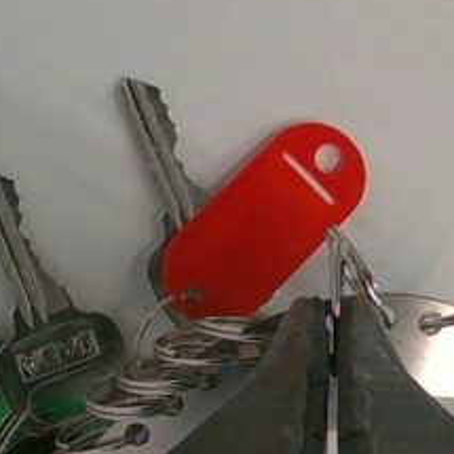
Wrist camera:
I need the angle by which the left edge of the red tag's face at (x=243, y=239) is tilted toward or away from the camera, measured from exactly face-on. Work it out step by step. Normal (right, down, forward): x=0.01, y=-0.01, z=-1.00
Result: Toward the camera by 1 degree.
